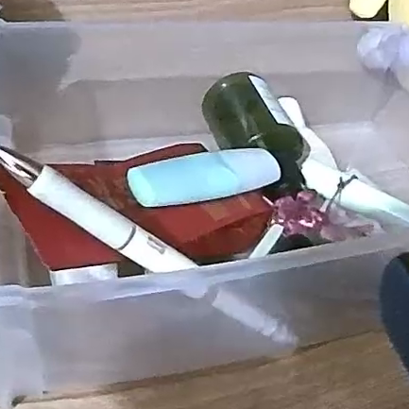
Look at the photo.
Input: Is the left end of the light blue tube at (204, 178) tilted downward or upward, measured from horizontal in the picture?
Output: downward
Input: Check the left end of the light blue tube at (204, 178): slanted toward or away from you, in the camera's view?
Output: toward me
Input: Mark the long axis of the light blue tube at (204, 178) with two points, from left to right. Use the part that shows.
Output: (128, 191) and (279, 165)
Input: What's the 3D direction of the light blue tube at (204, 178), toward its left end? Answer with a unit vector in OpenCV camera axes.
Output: [-0.85, 0.17, -0.50]
